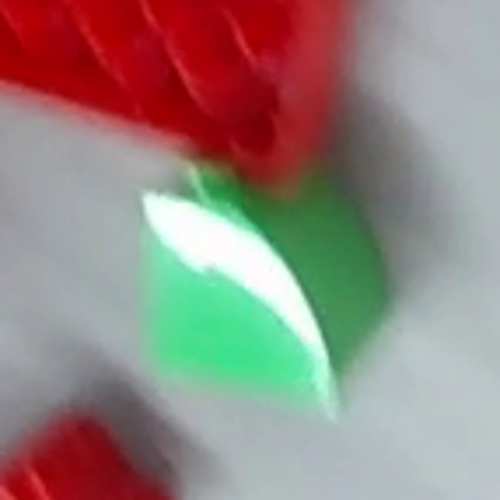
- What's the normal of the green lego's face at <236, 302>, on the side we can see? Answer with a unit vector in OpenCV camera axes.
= [-0.37, 0.34, -0.87]
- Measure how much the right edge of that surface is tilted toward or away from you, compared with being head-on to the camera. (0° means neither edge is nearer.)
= toward by 24°
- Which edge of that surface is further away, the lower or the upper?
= lower
